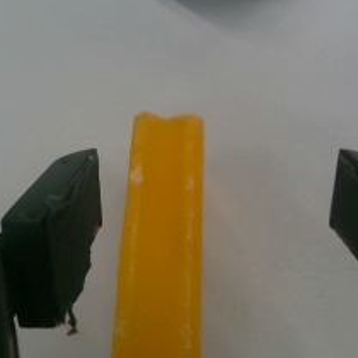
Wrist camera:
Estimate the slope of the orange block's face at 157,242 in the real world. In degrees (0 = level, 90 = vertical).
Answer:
2°.
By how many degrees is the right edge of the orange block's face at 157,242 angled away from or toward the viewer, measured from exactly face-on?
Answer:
Toward by 5°.
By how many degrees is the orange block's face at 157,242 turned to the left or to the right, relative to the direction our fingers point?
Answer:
Left by 2°.
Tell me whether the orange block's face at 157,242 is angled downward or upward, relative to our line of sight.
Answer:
Up.
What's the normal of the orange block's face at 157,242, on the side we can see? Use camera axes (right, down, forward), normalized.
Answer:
x=-0.03, y=-0.35, z=-0.94
